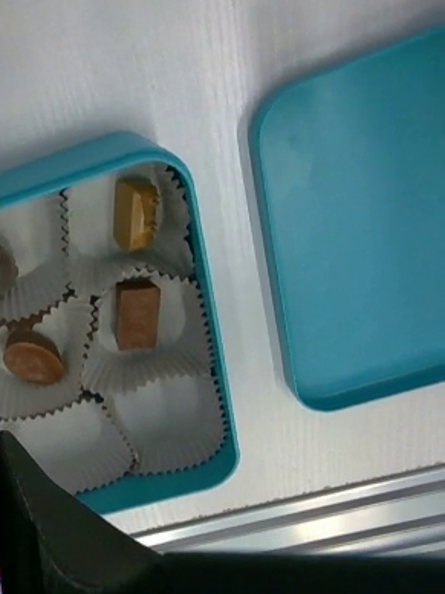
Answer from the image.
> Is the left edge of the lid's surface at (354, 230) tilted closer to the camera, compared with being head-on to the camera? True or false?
true
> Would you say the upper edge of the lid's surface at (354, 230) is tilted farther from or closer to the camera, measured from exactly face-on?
closer
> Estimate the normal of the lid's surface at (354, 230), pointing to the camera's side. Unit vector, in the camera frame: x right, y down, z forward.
(0.33, 0.37, -0.87)
